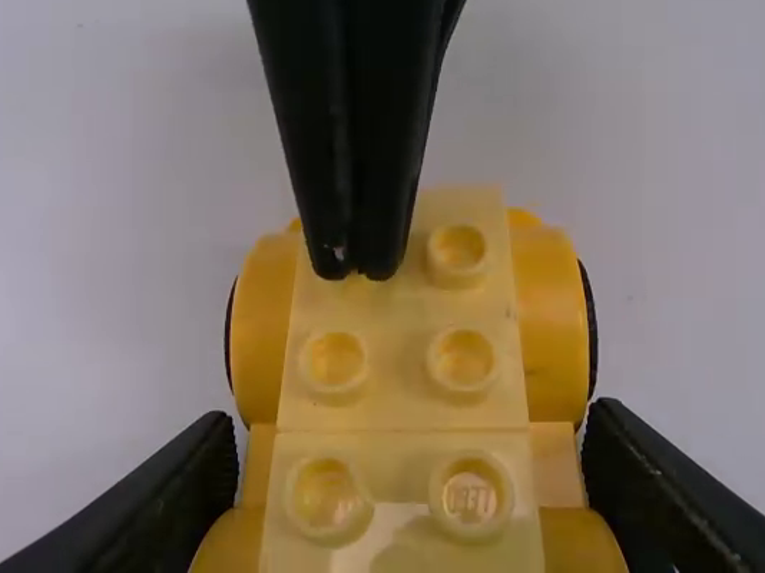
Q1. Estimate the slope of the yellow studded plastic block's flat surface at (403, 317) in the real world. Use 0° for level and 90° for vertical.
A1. 1 degree.

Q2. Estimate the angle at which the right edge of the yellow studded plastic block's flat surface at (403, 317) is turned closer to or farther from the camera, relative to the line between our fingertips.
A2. 2 degrees closer to the camera.

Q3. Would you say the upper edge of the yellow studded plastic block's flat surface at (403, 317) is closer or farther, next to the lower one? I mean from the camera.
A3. Farther.

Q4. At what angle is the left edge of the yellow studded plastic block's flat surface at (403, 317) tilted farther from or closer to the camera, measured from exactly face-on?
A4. 2 degrees farther from the camera.

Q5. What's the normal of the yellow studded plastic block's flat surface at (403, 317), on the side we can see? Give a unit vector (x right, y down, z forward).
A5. x=-0.07, y=-0.45, z=-0.89

